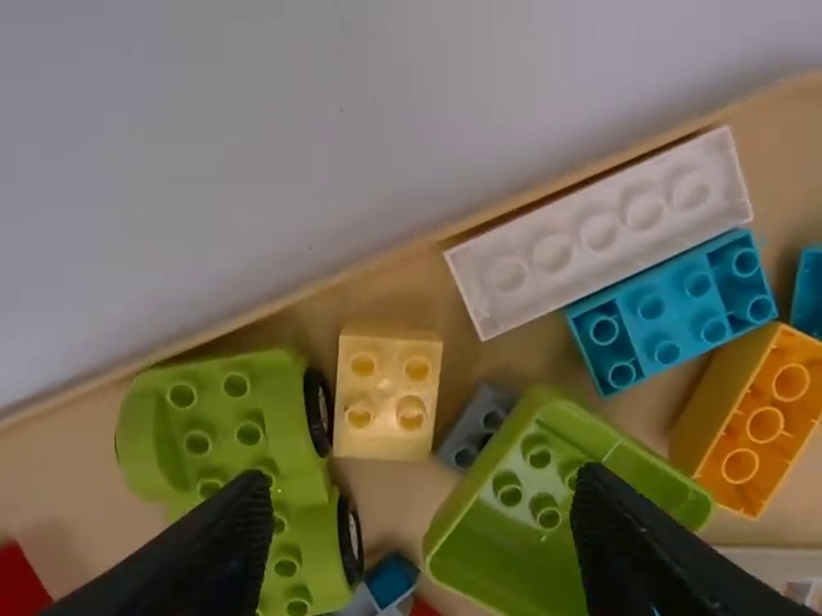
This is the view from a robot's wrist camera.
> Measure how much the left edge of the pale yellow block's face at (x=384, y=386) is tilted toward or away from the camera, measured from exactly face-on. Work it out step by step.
Normal (right, down, forward): (0.08, 0.17, -0.98)
Result: toward the camera by 2°
